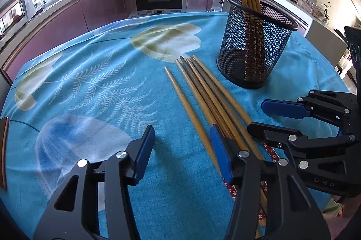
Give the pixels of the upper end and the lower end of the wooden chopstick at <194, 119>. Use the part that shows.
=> <165, 65> and <222, 173>
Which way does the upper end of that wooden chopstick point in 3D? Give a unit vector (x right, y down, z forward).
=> (-0.39, -0.83, 0.40)
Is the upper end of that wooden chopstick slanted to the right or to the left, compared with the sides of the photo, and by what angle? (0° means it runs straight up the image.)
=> 28° to the left
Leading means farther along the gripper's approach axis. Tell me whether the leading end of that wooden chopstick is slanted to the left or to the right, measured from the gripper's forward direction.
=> to the left
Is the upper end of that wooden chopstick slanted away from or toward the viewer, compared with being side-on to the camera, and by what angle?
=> 26° away from the viewer
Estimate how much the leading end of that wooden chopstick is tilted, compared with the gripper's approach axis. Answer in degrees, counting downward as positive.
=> -37
